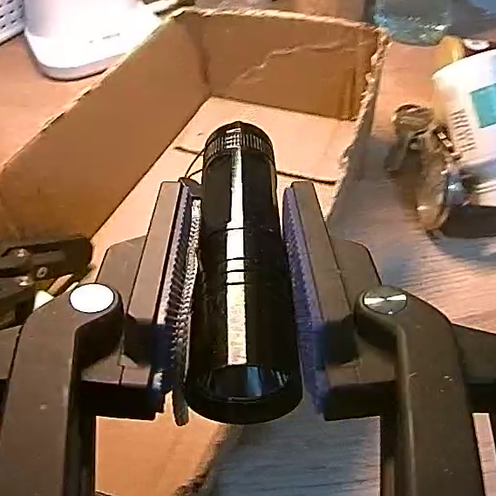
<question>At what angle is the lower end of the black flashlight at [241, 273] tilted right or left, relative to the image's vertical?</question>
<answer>right by 1°</answer>
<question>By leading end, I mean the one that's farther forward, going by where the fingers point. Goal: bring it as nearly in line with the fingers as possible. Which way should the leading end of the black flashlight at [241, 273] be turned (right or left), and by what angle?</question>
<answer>turn it right by 1°</answer>
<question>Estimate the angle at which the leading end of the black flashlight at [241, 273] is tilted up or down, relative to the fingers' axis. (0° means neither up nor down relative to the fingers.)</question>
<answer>up by 17°</answer>
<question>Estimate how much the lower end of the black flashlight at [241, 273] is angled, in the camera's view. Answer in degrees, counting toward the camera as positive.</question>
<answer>39</answer>
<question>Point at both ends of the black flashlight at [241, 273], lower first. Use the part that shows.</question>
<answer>[244, 423] and [237, 122]</answer>
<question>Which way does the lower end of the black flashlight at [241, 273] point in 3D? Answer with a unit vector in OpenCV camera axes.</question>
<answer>x=0.03, y=0.79, z=-0.62</answer>
